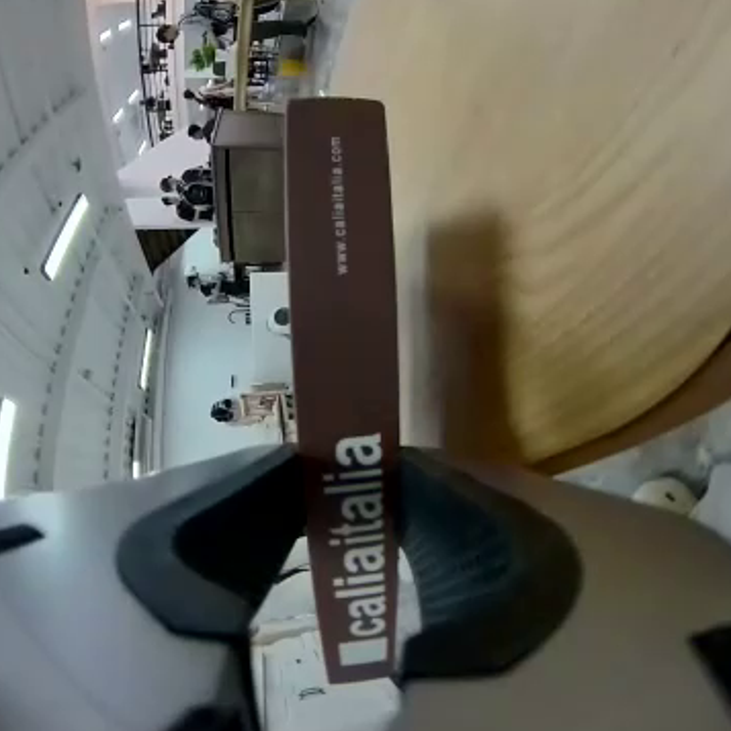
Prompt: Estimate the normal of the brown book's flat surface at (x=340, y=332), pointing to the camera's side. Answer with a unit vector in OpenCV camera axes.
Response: [0.17, 0.19, -0.97]

